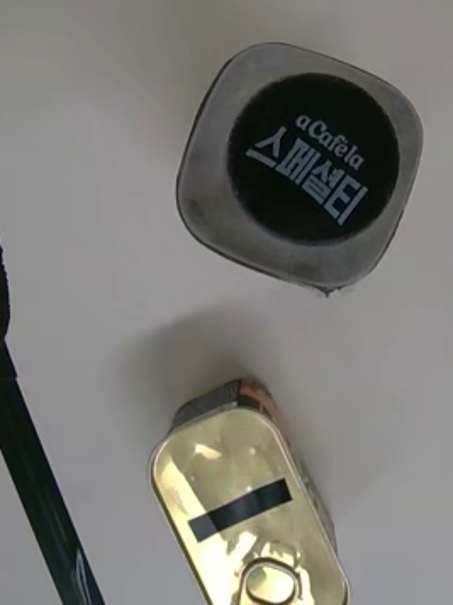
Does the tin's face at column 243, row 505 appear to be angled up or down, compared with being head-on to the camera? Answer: Down.
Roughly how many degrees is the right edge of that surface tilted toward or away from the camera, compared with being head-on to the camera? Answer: 2° toward the camera.
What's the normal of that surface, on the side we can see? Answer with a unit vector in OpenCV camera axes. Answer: [-0.06, 0.20, -0.98]
